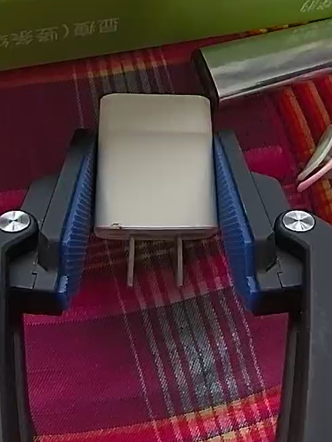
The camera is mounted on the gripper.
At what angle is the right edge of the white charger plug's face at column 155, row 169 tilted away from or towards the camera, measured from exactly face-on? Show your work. Normal (right, down, forward): (0.10, -0.10, -0.99)
Result: Away from the camera by 4°.
